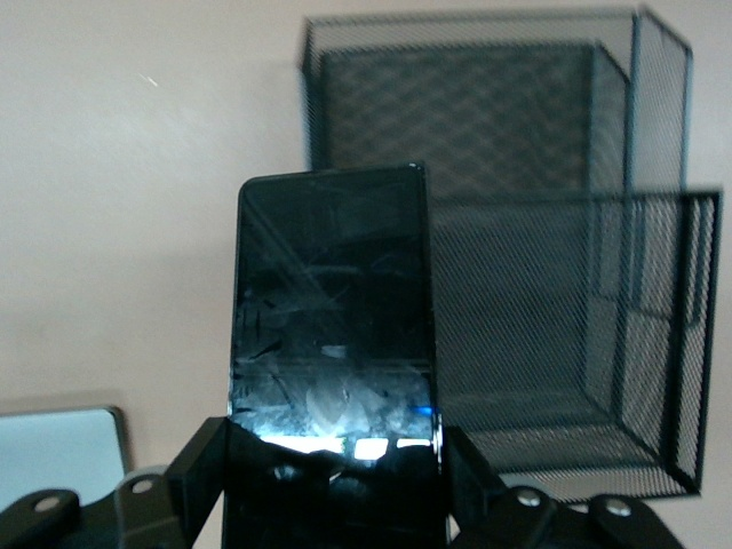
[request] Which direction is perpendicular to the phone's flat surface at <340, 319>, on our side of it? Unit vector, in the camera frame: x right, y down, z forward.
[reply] x=-0.14, y=-0.22, z=-0.96
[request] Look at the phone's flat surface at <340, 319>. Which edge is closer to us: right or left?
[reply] the right edge
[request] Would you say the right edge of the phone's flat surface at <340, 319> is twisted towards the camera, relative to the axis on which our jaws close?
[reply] yes
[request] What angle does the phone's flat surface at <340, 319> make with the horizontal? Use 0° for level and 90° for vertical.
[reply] 23 degrees
